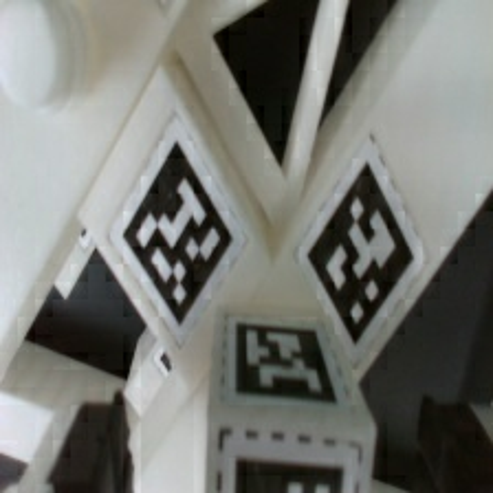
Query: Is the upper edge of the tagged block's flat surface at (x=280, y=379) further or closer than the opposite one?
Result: Further
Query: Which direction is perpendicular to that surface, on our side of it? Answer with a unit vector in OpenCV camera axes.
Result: (0.06, -0.96, -0.28)
